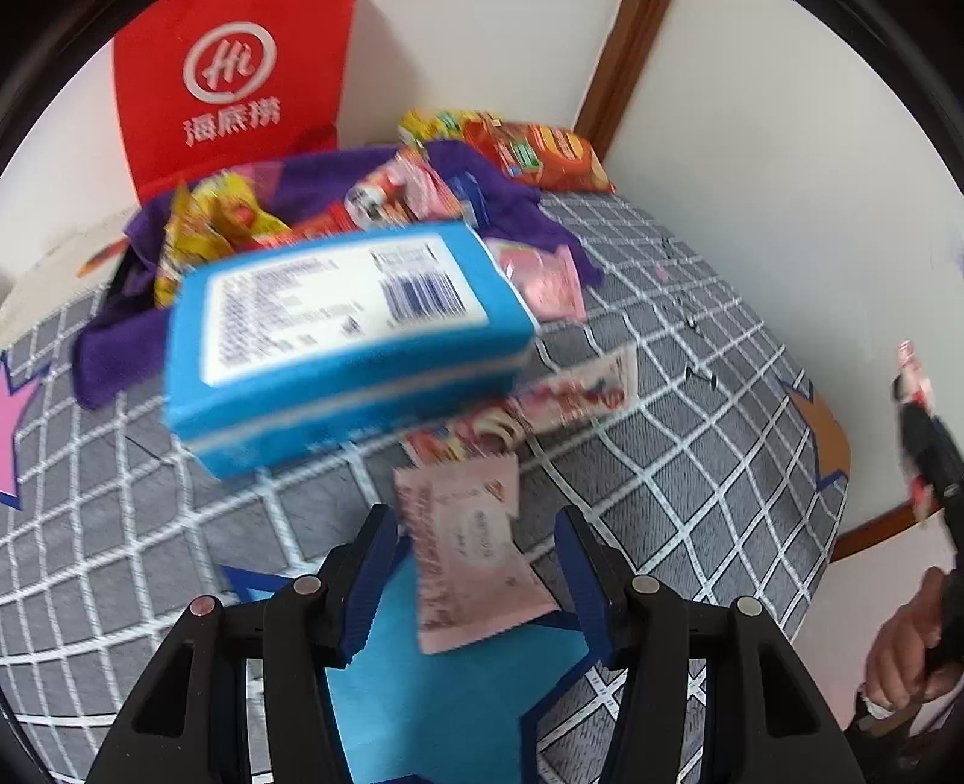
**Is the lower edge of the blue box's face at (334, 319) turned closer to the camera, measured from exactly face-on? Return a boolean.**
true

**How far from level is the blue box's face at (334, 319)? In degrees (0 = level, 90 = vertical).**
5°

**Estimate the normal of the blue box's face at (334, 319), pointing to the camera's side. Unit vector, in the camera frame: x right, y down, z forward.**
[0.24, -0.51, -0.82]

